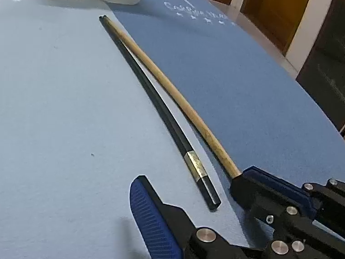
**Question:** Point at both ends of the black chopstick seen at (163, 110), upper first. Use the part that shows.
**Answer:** (99, 17) and (217, 208)

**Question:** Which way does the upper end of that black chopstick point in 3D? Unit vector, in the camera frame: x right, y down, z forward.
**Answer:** [-0.44, -0.72, 0.54]

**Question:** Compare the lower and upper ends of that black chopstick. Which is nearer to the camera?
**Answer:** The lower end

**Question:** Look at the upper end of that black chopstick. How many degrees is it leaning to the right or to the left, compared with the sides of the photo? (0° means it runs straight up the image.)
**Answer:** 32 degrees to the left

